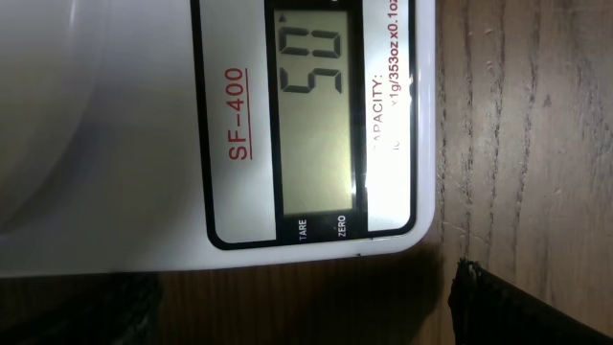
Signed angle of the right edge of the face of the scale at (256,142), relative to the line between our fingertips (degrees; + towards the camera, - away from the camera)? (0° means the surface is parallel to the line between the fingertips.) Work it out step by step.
Normal (right, down, forward): x=0.11, y=0.08, z=-0.99
Line between the fingertips: x=1.00, y=0.01, z=-0.01
Result: -7
